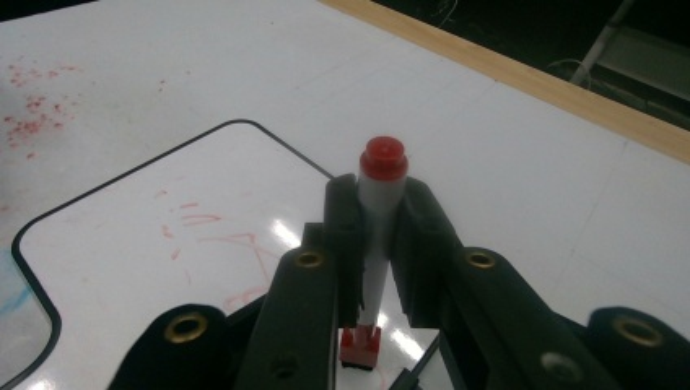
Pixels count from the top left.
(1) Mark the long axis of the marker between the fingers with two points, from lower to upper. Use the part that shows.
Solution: <362, 368> and <388, 137>
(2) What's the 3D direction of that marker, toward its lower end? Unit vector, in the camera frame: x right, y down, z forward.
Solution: x=-0.04, y=0.85, z=0.52
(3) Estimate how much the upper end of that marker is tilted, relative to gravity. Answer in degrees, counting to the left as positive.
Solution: 7
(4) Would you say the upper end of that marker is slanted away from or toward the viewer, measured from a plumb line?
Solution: Away
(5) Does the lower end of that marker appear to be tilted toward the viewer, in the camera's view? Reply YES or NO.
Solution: NO
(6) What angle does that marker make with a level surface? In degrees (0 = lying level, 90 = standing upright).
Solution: 73 deg
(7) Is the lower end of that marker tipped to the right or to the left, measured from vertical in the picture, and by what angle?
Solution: Left by 6 deg
